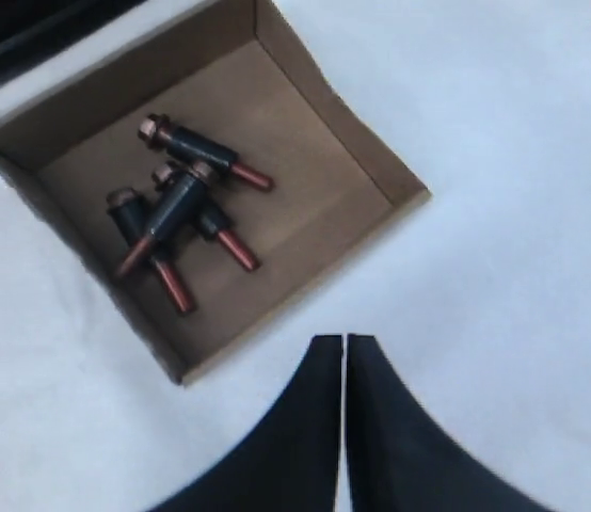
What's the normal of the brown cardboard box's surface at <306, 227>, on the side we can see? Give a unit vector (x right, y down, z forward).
(0.10, -0.10, -0.99)
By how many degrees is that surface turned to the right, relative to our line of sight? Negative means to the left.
7
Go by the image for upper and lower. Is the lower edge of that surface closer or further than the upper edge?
Closer.
